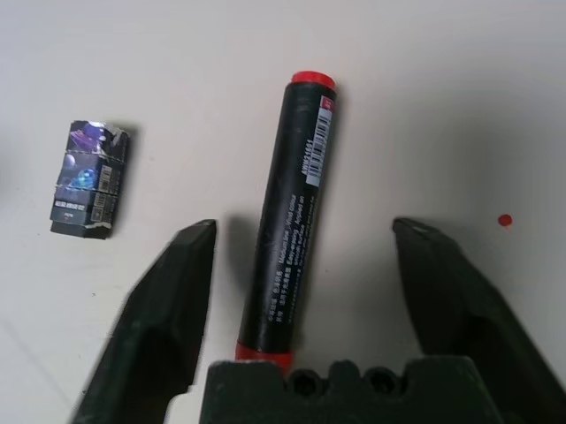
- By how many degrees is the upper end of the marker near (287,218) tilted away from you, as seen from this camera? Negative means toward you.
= 3
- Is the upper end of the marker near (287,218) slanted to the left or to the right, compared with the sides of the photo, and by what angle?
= 11° to the right
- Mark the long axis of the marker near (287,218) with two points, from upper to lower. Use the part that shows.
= (315,72) and (259,365)
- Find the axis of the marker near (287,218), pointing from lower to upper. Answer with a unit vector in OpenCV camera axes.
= [0.19, -0.98, 0.06]
